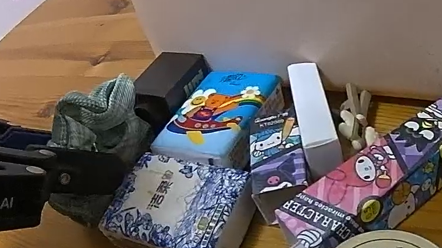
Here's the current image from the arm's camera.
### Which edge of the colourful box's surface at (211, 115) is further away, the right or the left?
The left edge

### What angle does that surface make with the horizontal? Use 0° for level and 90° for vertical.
1°

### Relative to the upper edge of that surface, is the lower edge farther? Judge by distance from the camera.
No

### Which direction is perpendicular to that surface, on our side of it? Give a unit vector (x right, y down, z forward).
x=-0.28, y=-0.75, z=-0.60

